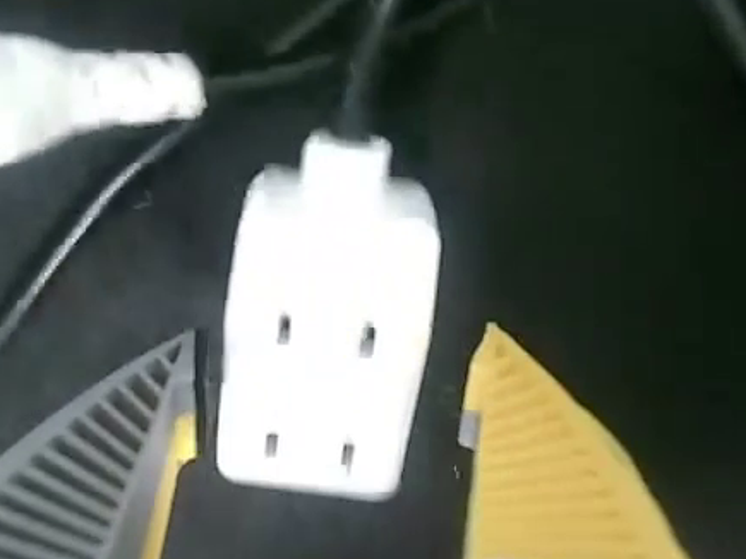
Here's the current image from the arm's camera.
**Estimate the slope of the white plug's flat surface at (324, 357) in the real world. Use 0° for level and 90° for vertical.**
7°.

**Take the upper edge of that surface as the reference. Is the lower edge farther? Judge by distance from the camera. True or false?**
True.

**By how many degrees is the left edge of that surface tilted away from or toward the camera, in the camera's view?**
2° toward.

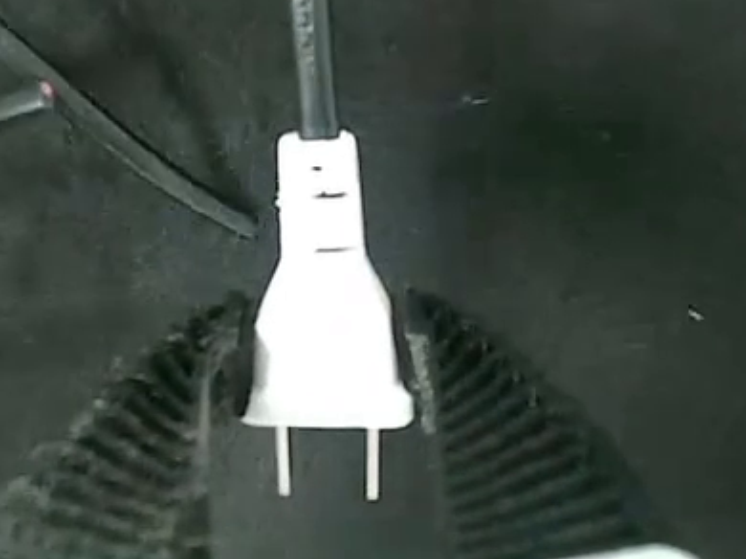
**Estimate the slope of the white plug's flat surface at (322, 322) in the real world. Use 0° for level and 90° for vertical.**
14°.

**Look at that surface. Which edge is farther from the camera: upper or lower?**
Lower.

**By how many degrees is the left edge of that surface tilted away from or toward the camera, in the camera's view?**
2° toward.

